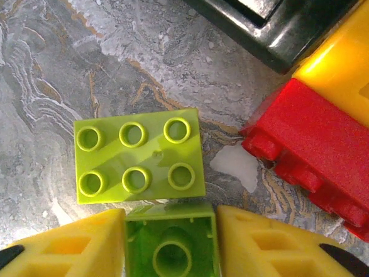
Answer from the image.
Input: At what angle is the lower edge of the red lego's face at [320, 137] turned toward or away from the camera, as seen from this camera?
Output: toward the camera by 3 degrees
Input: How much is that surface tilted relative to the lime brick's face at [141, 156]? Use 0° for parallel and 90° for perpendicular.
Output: 3 degrees
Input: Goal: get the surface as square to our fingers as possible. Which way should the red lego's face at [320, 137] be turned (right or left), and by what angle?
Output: turn it right by 7 degrees
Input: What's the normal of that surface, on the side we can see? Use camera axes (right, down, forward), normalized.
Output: [-0.06, -0.03, -1.00]
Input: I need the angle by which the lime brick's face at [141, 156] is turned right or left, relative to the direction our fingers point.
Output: left by 7 degrees
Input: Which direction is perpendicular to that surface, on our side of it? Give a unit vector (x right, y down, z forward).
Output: [-0.05, -0.08, -1.00]
